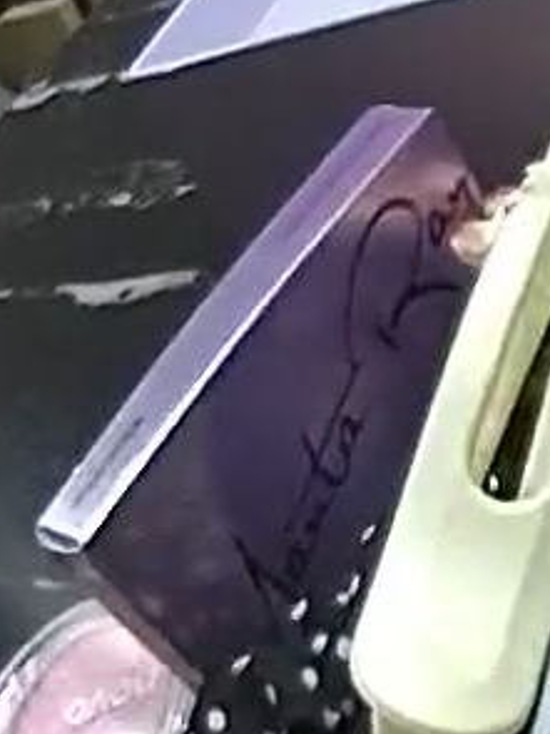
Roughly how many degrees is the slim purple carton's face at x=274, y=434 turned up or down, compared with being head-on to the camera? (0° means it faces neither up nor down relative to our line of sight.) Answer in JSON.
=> {"direction": "down", "degrees": 10}
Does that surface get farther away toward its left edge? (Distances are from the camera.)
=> nope
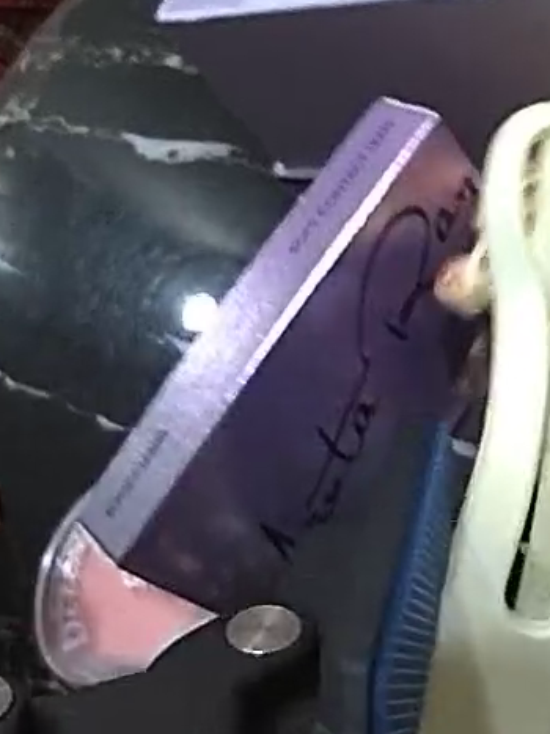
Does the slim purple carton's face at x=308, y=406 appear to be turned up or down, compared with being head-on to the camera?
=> down
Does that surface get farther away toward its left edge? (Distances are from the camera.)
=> nope
